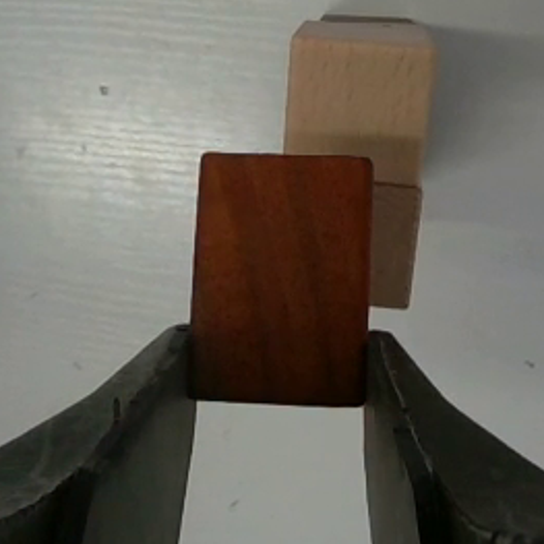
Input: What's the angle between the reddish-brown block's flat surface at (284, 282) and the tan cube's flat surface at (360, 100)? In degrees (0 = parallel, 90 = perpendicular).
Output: 28 degrees
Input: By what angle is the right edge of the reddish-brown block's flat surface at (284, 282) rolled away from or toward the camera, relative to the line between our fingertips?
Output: Toward by 2 degrees
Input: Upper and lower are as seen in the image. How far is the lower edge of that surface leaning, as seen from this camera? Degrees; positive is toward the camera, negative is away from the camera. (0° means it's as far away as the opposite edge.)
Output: 4
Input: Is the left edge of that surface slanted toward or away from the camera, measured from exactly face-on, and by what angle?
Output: Away by 4 degrees
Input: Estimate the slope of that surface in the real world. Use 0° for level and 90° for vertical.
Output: 29 degrees
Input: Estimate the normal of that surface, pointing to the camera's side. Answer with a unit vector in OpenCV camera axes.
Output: x=-0.08, y=-0.08, z=-0.99
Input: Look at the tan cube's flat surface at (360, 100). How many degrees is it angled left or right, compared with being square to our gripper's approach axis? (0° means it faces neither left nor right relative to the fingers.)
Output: Left by 5 degrees
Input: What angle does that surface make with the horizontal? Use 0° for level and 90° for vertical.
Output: 1 degree
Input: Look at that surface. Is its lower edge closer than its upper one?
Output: No
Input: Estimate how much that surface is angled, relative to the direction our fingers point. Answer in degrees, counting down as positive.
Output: -28
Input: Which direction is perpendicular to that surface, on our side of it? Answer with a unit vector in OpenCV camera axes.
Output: x=-0.13, y=0.40, z=-0.91
